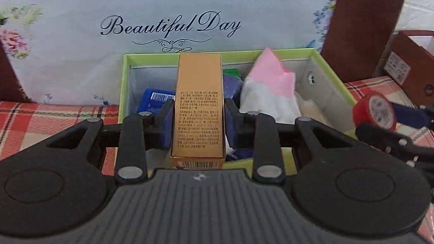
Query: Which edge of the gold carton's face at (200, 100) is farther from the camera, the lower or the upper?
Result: upper
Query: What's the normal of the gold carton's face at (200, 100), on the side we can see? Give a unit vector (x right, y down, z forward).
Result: [0.07, -0.40, -0.91]
